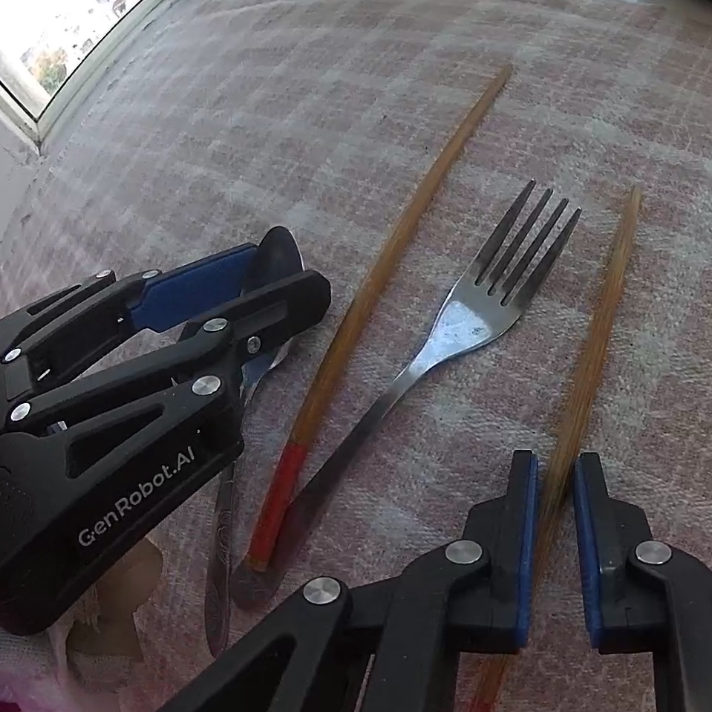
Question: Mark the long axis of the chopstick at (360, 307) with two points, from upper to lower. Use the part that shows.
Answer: (511, 66) and (255, 570)

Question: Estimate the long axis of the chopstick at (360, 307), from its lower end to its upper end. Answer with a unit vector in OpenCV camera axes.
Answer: [0.44, -0.90, 0.08]

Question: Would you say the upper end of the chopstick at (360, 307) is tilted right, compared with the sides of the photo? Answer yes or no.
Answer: yes

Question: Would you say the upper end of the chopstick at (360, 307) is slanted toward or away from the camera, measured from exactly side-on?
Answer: away from the camera

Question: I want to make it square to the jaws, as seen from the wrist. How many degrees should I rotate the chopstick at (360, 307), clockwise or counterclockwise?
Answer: turn it 25 degrees counterclockwise

